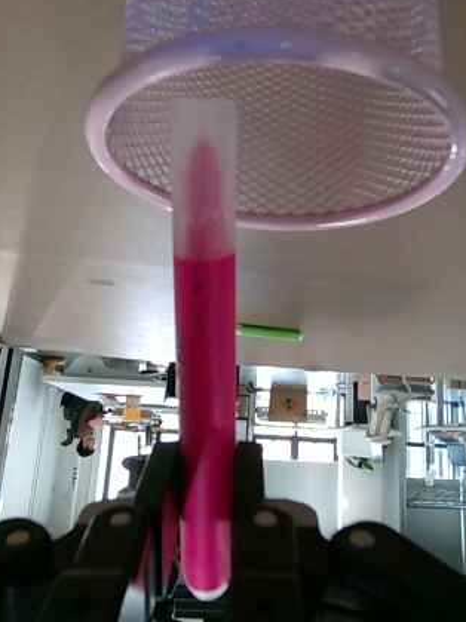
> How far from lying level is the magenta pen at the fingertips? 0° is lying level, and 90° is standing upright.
63 degrees
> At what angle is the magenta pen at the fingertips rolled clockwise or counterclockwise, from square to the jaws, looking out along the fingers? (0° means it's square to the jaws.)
1 degree clockwise
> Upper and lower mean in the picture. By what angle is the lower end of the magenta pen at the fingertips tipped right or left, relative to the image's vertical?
0 degrees
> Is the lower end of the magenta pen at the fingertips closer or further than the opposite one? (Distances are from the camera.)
further
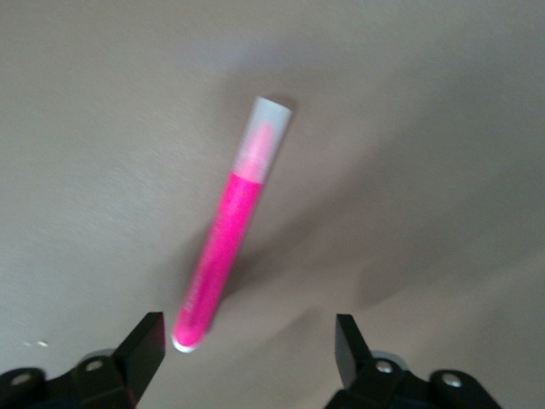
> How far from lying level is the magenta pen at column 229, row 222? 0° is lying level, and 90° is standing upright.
1 degree
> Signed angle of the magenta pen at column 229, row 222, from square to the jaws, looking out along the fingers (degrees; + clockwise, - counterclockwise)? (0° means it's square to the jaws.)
22
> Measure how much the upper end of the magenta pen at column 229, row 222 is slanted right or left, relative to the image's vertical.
20 degrees right
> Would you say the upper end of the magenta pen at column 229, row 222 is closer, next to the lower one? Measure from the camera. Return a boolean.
true
